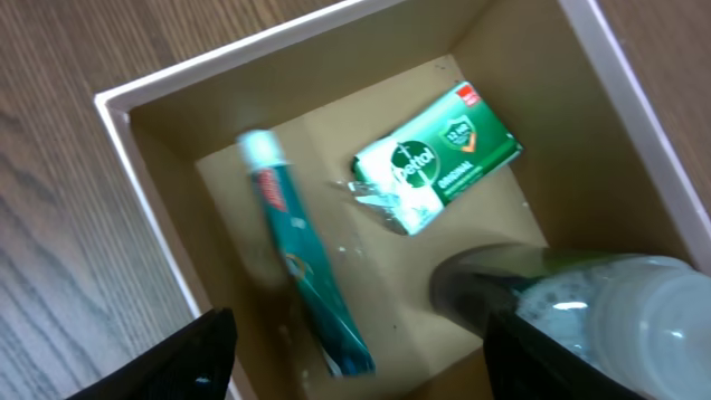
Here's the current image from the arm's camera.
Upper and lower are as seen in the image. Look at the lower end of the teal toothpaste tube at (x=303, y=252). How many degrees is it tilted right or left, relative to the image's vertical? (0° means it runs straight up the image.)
right by 23°
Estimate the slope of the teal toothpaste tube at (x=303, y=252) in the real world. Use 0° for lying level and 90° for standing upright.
4°
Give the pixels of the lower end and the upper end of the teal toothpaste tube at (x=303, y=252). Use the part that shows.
(x=357, y=379) and (x=252, y=130)
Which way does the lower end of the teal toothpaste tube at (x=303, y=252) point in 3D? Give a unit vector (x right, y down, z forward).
[0.38, 0.92, 0.03]
